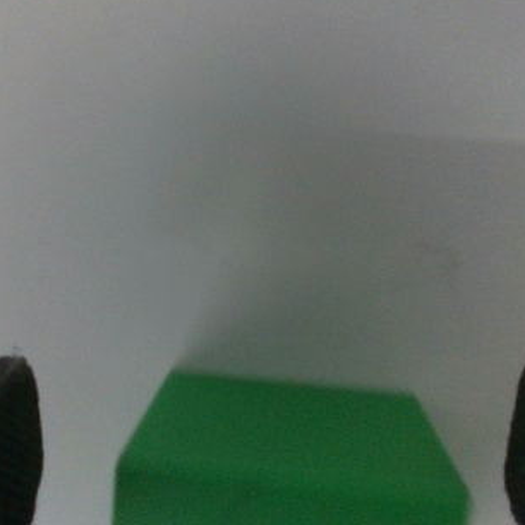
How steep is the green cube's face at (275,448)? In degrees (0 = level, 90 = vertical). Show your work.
Normal (right, down, forward): (0.11, -0.95, -0.29)
Up: (-0.01, 0.20, -0.98)
Result: 85 deg
